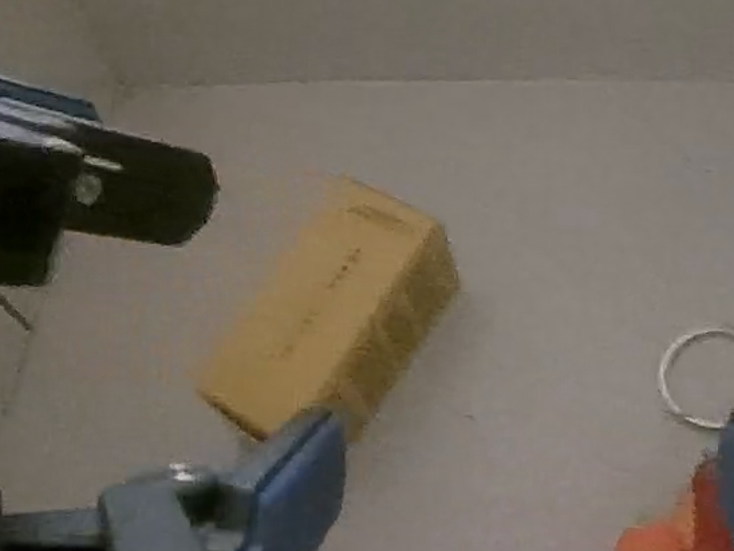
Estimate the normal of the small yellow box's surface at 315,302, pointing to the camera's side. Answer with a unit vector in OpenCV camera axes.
[-0.25, -0.50, -0.83]
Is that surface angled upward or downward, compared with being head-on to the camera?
Upward.
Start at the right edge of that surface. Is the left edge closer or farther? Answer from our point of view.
Farther.
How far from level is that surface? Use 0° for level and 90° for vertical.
2°.
